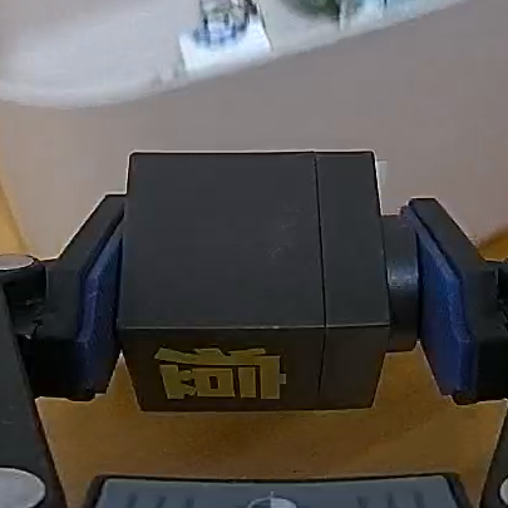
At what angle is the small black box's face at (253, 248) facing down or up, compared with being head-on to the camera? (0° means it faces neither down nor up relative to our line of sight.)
Up by 34 degrees
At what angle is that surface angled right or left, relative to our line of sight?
Left by 5 degrees
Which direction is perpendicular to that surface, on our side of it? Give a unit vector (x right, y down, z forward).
(-0.08, -0.55, -0.83)
